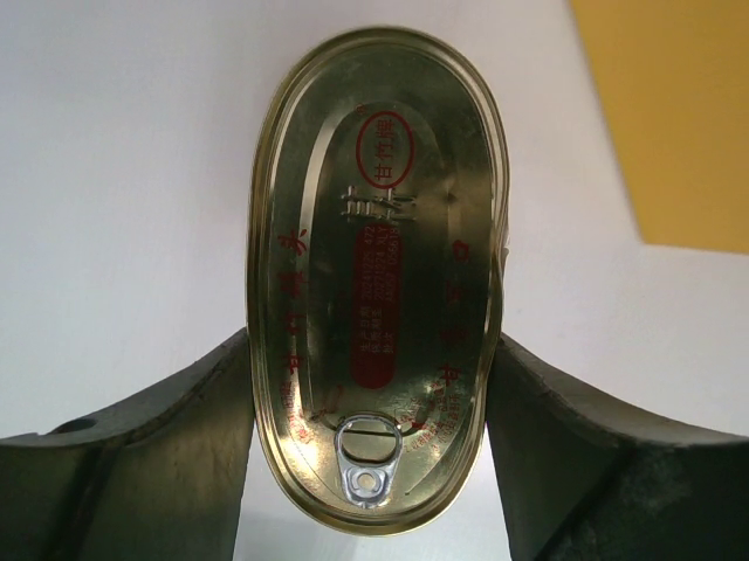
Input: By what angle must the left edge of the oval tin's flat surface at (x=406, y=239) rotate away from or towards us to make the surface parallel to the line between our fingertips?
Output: turn it 4° towards us
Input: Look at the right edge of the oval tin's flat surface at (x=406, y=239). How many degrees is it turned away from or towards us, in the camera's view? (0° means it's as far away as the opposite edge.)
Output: 0°
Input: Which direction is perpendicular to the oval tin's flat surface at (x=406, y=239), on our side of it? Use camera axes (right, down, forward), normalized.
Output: x=-0.07, y=0.19, z=-0.98
